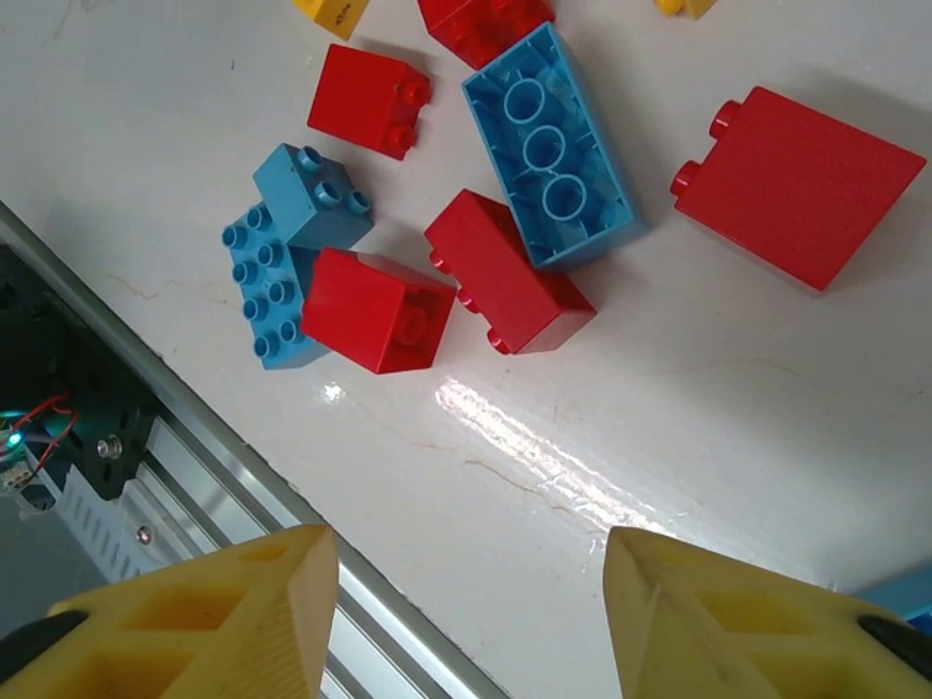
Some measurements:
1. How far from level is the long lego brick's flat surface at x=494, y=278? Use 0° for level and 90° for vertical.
0 degrees
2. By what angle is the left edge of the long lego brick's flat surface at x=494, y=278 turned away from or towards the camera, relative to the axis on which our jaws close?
30 degrees away from the camera
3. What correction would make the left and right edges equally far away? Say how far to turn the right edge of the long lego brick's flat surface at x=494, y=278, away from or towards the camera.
turn it 27 degrees away from the camera
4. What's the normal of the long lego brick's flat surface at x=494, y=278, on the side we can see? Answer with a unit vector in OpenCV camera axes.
[-0.50, 0.03, -0.86]
